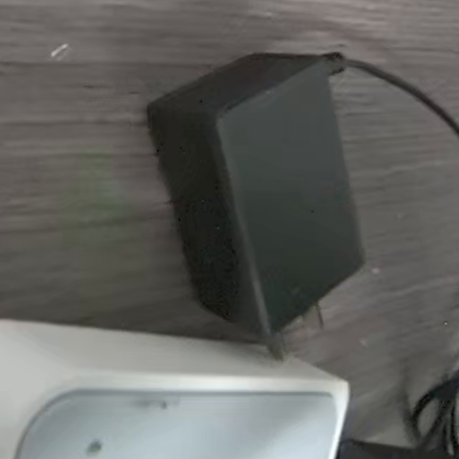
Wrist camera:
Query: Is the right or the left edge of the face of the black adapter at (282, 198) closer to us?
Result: the left edge
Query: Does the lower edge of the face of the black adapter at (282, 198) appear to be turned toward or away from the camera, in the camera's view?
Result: away from the camera
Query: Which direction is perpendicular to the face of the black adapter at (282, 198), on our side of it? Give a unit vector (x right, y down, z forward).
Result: [0.61, 0.22, -0.76]
